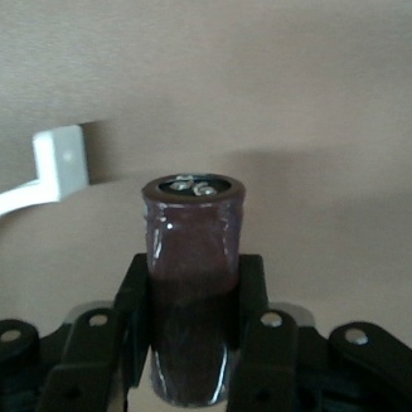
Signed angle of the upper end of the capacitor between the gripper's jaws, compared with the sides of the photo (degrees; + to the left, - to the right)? 0
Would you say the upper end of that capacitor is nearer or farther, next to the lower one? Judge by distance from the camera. nearer
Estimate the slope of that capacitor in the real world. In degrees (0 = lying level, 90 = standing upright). 1°
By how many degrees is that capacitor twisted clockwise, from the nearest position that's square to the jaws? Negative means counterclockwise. 2
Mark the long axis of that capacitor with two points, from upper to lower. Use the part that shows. x=192, y=173 and x=191, y=406
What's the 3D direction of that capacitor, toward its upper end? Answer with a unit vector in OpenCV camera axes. [0.00, -0.96, -0.29]
